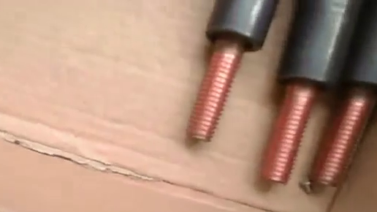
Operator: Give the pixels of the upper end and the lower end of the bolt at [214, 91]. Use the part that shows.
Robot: [233, 38] and [197, 140]
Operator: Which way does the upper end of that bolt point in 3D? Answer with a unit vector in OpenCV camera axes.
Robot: x=0.31, y=-0.95, z=0.03
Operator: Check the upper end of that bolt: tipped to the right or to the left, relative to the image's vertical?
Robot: to the right
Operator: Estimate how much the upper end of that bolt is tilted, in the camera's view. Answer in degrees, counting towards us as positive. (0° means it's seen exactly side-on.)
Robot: -5
